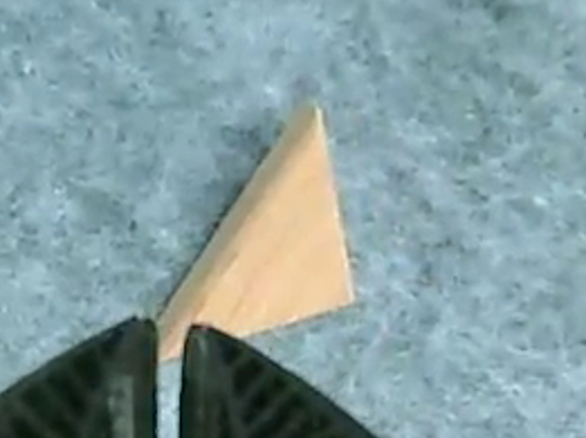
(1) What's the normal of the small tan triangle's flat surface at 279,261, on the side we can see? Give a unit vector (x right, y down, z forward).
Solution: x=0.17, y=0.33, z=-0.93
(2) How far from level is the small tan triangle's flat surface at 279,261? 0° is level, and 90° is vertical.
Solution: 5 degrees.
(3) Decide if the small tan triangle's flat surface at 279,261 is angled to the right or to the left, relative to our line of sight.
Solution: Right.
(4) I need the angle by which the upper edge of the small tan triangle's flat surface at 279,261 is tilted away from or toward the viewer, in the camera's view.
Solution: Toward by 22 degrees.
